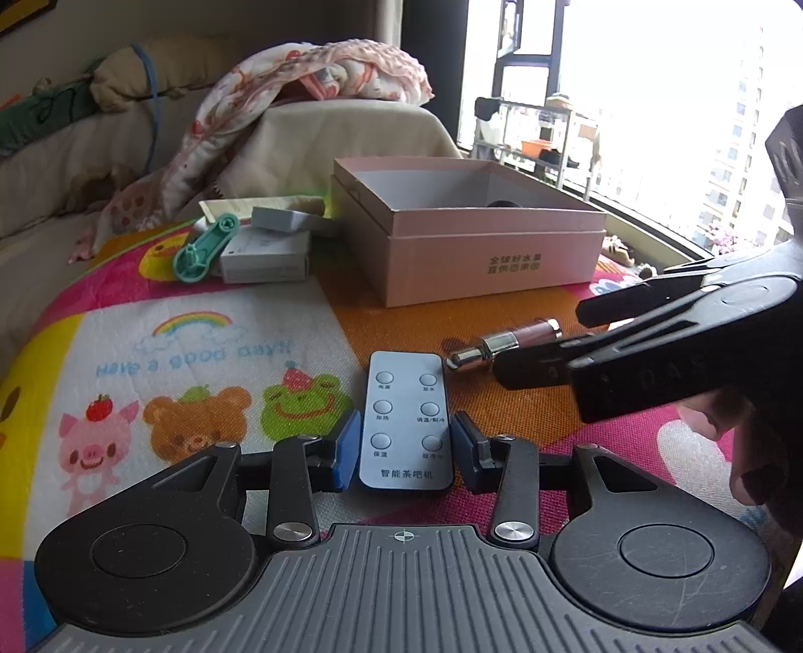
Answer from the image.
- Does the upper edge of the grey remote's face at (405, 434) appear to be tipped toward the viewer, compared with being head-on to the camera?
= No.
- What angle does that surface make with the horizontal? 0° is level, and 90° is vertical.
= 6°.
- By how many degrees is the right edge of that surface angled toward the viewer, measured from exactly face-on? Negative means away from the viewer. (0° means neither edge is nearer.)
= -1
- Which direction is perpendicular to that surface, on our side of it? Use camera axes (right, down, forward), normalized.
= x=0.00, y=-0.78, z=-0.62
